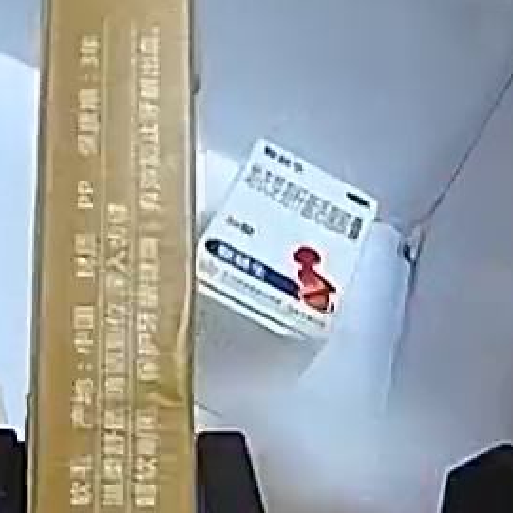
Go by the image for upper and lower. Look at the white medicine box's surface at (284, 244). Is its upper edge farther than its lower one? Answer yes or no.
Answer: yes
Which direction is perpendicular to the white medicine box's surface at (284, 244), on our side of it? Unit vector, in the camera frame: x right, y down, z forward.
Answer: x=0.37, y=-0.62, z=-0.69
